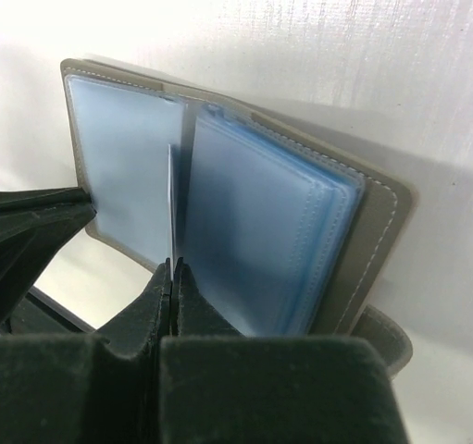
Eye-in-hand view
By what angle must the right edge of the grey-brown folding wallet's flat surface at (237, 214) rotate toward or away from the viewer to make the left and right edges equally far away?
Turn it away from the viewer by 41 degrees.
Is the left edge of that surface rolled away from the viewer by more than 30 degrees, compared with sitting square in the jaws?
Yes.
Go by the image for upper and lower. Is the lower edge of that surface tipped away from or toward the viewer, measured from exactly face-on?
Away from the viewer.
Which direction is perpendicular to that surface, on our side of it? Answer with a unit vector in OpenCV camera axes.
x=-0.62, y=0.36, z=-0.70
